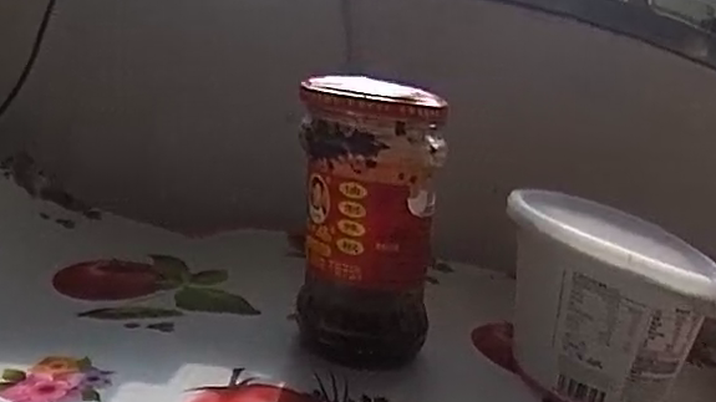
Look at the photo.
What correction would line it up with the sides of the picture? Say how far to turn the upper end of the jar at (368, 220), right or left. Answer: turn it 2° left
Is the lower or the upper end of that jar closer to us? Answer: upper
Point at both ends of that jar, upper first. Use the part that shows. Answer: (370, 76) and (359, 367)
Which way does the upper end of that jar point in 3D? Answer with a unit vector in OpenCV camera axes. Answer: x=0.07, y=-0.97, z=-0.24
